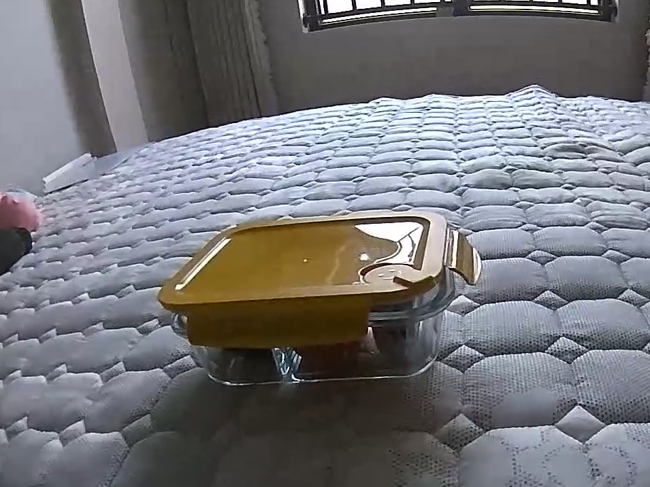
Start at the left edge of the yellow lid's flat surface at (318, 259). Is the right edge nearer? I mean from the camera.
yes
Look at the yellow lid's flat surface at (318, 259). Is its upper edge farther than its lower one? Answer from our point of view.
yes
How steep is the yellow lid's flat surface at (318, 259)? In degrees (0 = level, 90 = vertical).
2°
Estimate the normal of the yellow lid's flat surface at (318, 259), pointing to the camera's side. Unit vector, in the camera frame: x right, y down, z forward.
[-0.17, -0.91, -0.37]
